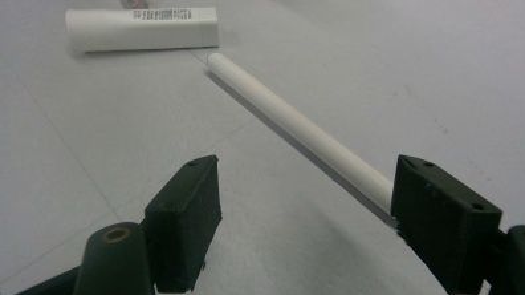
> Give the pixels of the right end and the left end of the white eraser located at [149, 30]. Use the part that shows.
[218, 29] and [68, 31]
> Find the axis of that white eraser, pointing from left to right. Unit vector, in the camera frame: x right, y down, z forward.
[0.98, -0.10, 0.16]
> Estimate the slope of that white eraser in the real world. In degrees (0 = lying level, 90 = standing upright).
3°
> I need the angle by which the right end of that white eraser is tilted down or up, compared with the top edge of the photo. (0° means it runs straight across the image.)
1° up
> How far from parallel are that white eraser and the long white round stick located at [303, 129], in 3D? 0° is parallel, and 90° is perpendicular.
58°
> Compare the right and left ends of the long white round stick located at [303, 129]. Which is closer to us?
Right
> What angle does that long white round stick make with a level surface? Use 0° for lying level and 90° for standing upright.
0°
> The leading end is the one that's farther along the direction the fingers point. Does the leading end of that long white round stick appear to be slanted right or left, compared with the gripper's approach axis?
Left
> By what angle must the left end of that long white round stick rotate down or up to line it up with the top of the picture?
Turn it 38° down
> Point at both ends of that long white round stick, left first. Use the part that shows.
[210, 56] and [397, 204]
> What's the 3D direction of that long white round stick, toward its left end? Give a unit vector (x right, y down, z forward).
[-0.67, -0.60, 0.43]
